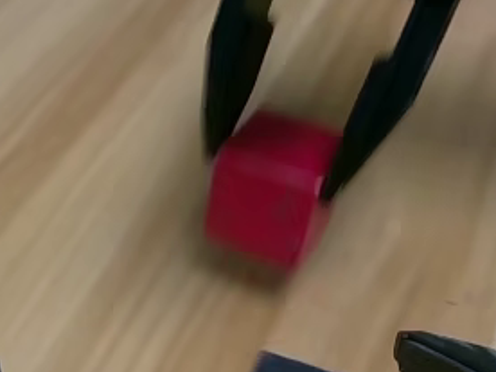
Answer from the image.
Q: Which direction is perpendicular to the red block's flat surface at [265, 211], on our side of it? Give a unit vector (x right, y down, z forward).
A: [-0.42, 0.36, -0.83]
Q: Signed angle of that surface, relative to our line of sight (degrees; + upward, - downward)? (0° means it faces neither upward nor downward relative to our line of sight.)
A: -25
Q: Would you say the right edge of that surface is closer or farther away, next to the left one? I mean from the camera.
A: closer
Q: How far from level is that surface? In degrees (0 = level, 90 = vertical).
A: 75°
